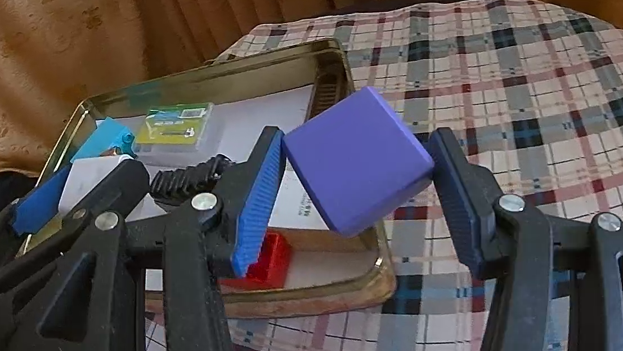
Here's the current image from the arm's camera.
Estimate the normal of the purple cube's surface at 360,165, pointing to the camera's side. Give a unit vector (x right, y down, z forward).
(-0.36, -0.36, -0.86)
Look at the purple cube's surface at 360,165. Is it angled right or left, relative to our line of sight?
Left.
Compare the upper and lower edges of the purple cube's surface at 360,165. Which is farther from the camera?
Upper.
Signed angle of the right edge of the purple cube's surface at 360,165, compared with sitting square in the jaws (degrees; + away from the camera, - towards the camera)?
-15
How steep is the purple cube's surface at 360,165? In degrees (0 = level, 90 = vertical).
11 degrees.
